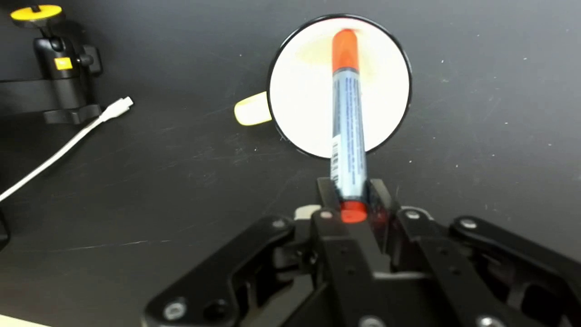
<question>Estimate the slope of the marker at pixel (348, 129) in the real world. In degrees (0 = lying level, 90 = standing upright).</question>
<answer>50°</answer>
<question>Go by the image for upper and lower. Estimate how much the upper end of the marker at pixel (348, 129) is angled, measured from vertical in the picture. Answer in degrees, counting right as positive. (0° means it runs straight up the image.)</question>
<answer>-3</answer>
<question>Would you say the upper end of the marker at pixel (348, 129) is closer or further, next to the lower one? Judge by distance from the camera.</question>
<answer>further</answer>
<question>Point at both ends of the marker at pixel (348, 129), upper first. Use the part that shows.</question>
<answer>(342, 29) and (353, 223)</answer>
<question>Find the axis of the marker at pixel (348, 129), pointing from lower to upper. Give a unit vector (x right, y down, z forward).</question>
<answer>(0.04, -0.87, 0.49)</answer>
